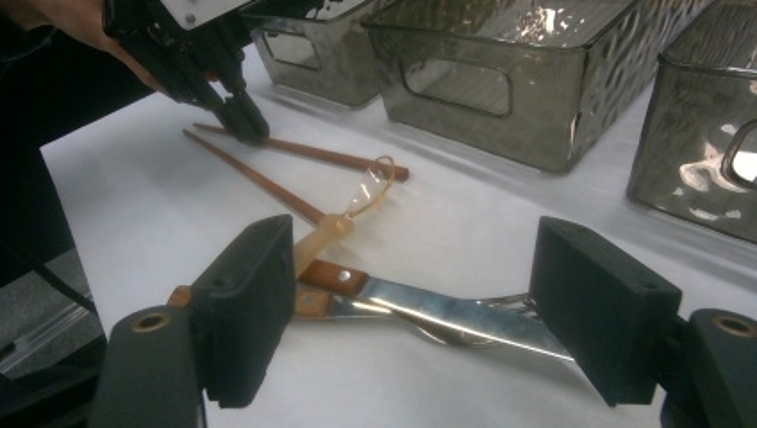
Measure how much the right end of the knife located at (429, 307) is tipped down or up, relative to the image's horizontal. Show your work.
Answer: Ends: right (574, 348); left (302, 269)
Result: Down by 16 deg.
